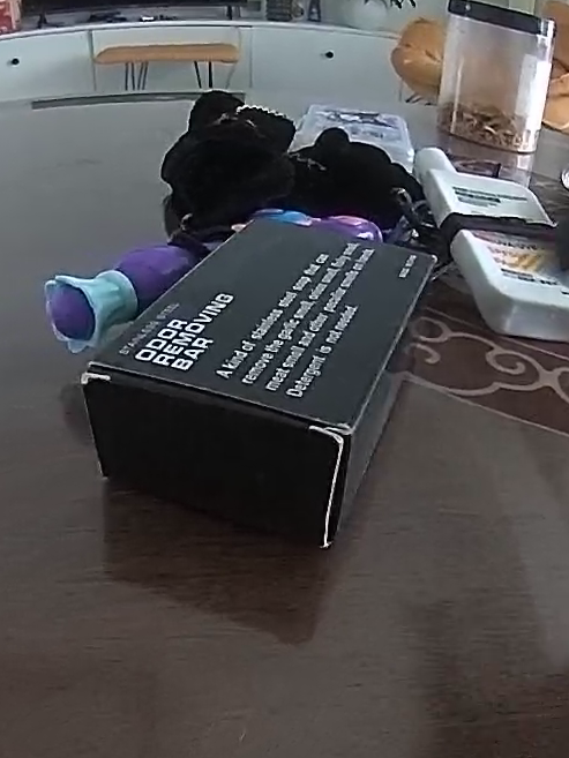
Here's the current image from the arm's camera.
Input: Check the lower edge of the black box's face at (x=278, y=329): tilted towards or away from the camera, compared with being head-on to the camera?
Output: towards the camera
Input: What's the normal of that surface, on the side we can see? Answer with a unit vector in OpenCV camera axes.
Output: x=0.09, y=-0.83, z=-0.55
